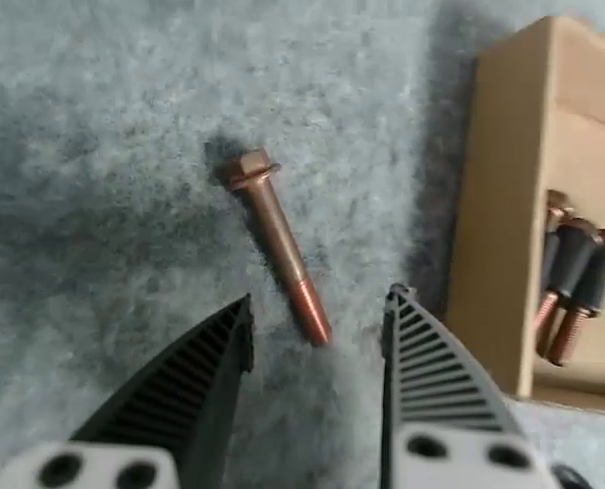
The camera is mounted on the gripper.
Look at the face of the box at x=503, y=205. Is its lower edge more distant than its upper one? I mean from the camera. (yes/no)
No.

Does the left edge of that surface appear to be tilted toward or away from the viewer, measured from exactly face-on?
Away.

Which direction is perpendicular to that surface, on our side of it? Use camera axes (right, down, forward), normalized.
[-0.87, -0.22, -0.44]

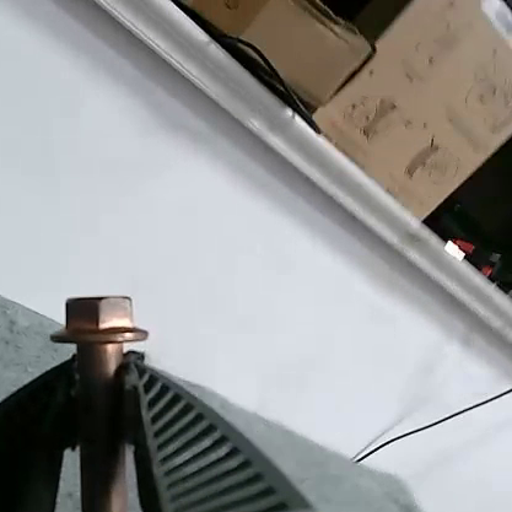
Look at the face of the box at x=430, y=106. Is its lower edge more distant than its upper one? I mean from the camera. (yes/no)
Yes.

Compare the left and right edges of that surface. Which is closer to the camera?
Left.

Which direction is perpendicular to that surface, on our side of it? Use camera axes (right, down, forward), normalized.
[0.39, 0.49, -0.77]

